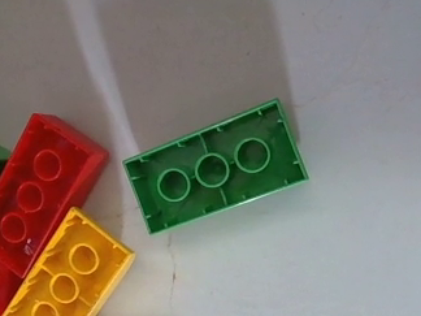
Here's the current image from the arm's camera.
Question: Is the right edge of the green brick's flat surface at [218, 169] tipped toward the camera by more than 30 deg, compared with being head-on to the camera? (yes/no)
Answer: no

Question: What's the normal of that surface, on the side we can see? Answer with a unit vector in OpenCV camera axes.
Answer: x=-0.24, y=-0.07, z=-0.97

